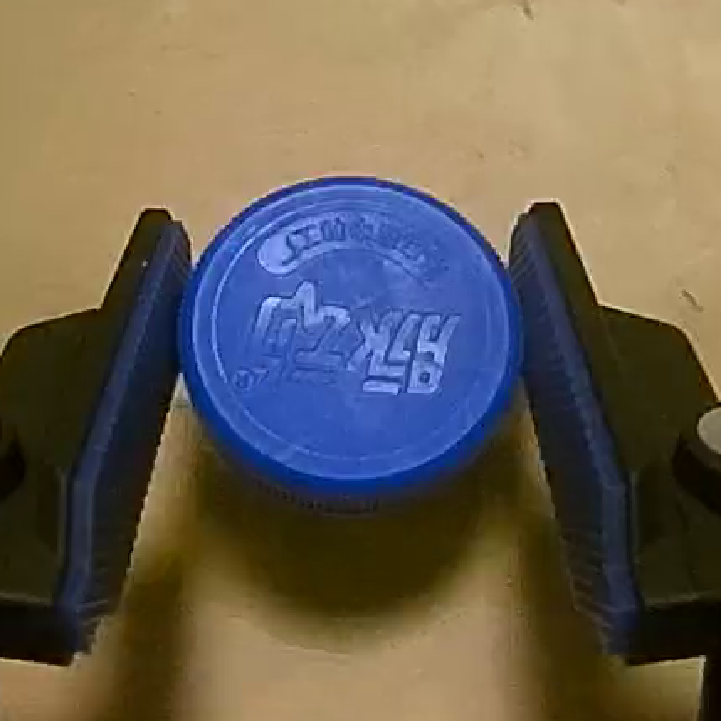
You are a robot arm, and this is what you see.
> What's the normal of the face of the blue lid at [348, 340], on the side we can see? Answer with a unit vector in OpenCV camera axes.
[0.00, -0.30, -0.96]
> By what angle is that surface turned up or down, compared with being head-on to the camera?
18° up.
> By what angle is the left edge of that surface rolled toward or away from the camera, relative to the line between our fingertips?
1° away from the camera.
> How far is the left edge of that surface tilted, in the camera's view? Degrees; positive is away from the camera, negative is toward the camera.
1
